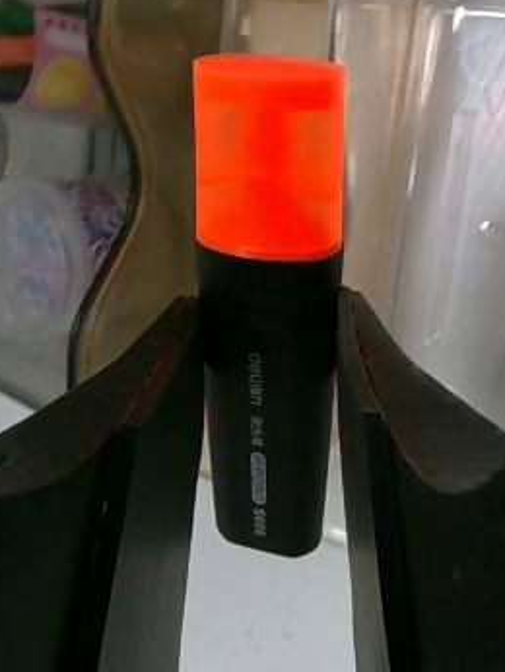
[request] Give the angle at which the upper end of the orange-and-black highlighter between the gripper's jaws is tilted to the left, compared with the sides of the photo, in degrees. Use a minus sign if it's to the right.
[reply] 0
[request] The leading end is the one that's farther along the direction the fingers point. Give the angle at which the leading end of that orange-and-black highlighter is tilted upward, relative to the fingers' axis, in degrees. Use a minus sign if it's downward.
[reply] 61
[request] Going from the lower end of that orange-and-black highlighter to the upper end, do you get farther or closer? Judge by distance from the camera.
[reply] Closer.
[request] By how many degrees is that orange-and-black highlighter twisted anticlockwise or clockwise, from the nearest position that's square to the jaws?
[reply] Clockwise by 2°.
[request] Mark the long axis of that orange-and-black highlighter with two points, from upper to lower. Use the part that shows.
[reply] (271, 55) and (274, 557)
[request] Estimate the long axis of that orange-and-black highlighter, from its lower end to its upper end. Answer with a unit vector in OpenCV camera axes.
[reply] [-0.02, -0.86, -0.51]
